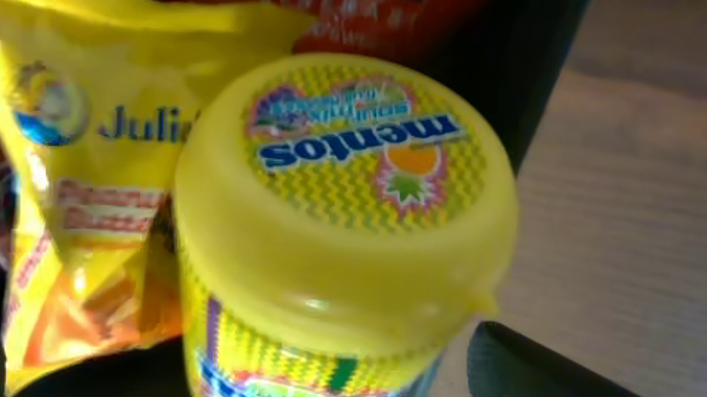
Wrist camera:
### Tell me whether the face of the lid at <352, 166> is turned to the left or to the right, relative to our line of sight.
right

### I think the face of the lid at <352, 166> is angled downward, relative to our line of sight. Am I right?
no

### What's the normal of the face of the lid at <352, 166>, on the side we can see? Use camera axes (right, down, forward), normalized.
(0.24, -0.49, -0.84)

